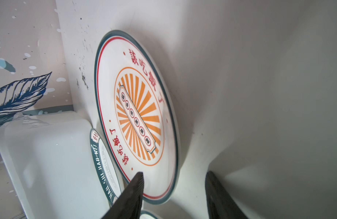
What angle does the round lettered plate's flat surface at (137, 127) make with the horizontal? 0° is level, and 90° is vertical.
1 degree.
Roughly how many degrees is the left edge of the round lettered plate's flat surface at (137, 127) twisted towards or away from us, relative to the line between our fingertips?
Away from us by 43 degrees.
